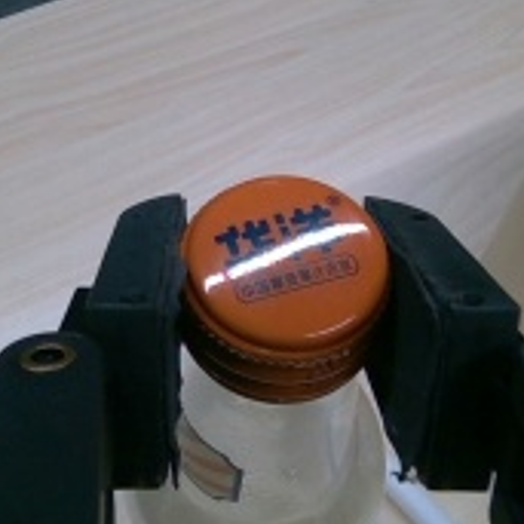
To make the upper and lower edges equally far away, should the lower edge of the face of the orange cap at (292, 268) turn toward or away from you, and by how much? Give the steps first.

Normal (right, down, forward): [0.01, -0.59, -0.81]
Result: turn it 36 degrees away from me

